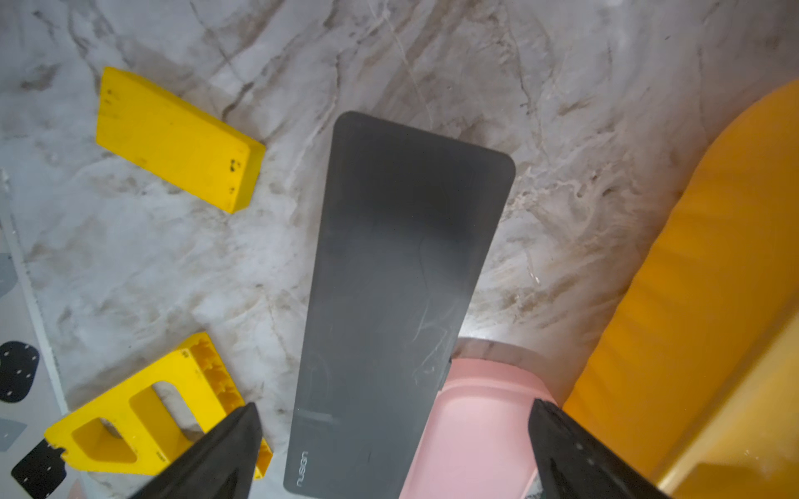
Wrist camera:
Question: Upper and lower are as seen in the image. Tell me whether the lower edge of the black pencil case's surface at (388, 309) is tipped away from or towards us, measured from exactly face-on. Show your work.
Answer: Normal (right, down, forward): (-0.02, 0.32, -0.95)
Result: away

